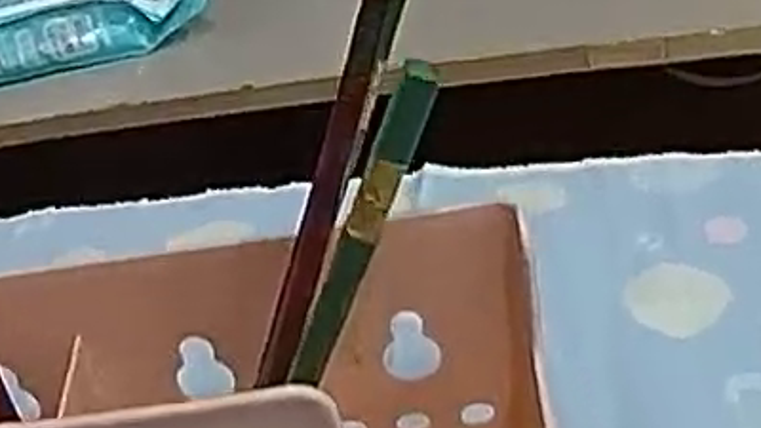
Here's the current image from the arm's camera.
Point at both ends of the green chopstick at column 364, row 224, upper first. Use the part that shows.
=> column 427, row 64 and column 301, row 384
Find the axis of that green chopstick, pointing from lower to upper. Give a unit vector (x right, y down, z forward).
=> [0.30, -0.76, -0.57]
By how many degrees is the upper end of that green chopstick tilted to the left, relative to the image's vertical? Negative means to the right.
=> -21
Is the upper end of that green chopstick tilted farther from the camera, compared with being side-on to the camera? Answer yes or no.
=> No.
